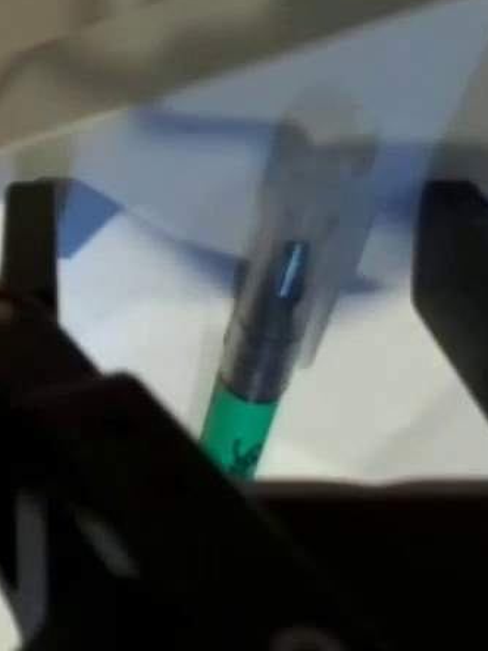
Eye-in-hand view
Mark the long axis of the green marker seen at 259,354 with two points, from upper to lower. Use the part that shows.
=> 293,238 and 224,474
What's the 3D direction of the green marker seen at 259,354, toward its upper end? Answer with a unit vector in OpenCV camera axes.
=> [0.24, -0.83, -0.51]
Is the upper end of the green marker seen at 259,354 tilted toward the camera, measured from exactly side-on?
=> yes
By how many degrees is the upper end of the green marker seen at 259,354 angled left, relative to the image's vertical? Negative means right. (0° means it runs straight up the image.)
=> -16
